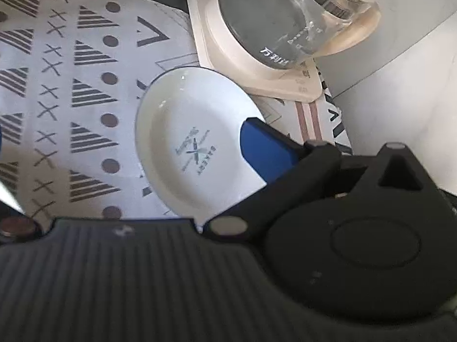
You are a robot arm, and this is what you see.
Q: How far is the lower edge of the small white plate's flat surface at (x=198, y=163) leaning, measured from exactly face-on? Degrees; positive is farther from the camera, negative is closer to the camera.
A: -16
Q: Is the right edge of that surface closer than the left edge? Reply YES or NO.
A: NO
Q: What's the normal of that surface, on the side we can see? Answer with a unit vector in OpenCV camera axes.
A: [0.63, -0.22, -0.74]
